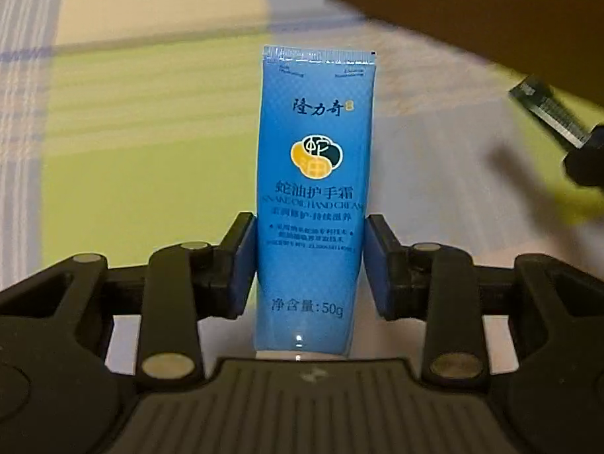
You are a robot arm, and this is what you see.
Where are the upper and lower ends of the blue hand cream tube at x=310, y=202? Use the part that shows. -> x=317, y=48 and x=304, y=354
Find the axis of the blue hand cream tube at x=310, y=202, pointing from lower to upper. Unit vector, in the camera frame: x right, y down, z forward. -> x=0.04, y=-0.98, z=-0.18
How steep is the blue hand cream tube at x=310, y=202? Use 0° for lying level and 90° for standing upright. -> 28 degrees
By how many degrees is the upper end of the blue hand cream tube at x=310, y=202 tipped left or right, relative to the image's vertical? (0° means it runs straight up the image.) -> 3 degrees right
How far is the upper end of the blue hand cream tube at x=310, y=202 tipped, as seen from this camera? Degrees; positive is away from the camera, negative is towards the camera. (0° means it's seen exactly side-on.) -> -8
